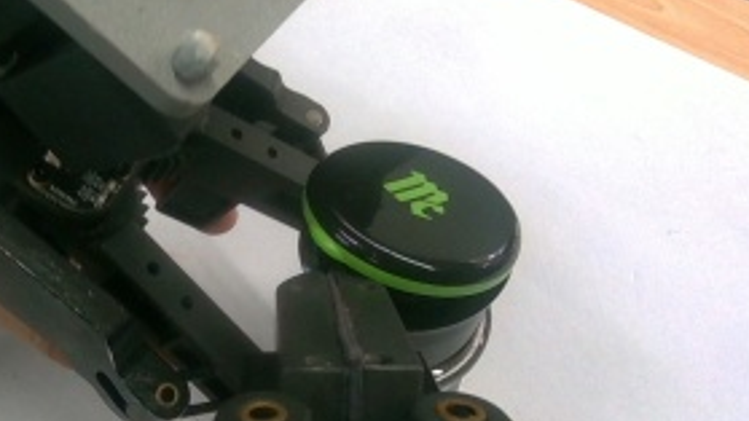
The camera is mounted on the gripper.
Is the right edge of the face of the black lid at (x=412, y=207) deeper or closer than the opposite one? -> Deeper
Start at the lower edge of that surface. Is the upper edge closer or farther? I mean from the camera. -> Farther
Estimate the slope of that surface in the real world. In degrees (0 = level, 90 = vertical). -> 9°
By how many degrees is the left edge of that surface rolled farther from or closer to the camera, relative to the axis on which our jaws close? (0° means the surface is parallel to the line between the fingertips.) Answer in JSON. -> {"direction": "none", "degrees": 0}
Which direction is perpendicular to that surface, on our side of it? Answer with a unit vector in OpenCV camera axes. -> [0.14, -0.74, -0.66]
